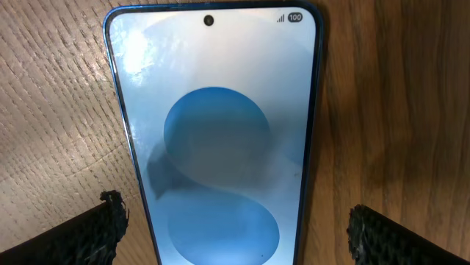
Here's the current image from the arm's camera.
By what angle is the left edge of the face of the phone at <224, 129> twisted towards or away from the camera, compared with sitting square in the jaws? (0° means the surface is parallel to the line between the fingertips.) away from the camera by 2°
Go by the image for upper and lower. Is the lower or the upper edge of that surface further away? the lower edge
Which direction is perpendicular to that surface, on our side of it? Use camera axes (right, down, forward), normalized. x=-0.04, y=0.41, z=-0.91
